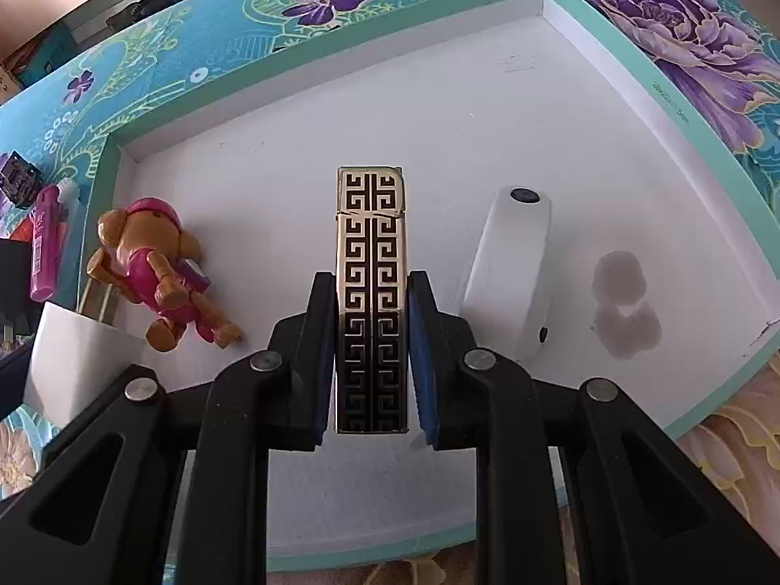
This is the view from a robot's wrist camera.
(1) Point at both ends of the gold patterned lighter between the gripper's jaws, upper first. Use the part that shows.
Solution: column 369, row 166 and column 371, row 433
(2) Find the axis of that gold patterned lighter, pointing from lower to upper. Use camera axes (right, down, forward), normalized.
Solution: x=-0.02, y=-0.99, z=0.13
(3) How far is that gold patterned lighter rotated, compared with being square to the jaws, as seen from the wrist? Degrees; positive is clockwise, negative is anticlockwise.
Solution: -1
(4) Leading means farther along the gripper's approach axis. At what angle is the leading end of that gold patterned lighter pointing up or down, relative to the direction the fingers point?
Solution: up by 52°
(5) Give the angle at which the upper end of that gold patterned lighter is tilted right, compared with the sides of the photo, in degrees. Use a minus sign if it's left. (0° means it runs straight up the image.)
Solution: -1
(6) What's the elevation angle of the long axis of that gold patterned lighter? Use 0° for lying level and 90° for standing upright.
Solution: 10°
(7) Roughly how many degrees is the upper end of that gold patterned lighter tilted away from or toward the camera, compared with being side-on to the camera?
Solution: away from the camera by 7°
